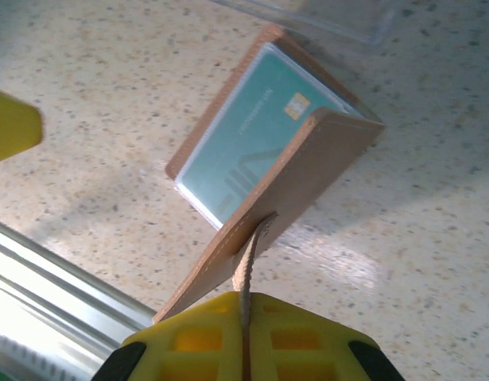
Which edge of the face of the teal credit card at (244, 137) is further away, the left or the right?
The left edge.

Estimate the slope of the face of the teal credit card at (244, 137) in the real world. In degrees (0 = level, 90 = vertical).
10°.

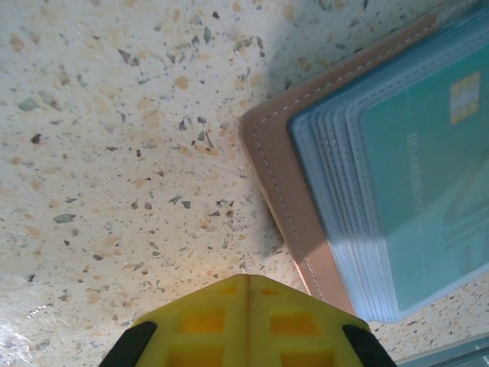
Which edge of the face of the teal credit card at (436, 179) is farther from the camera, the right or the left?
The right edge.

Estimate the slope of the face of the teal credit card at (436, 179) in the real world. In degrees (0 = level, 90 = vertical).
3°.

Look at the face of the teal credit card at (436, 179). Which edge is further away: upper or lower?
The lower edge.

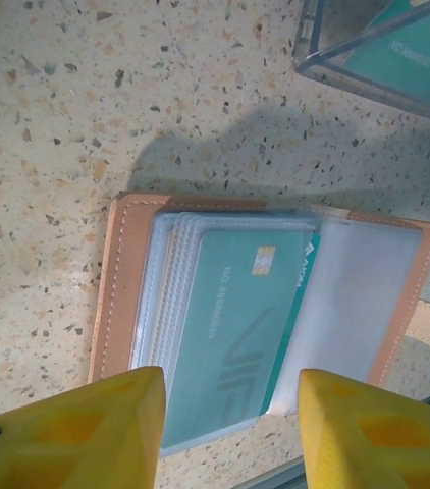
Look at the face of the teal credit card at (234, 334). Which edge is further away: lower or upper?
The lower edge.

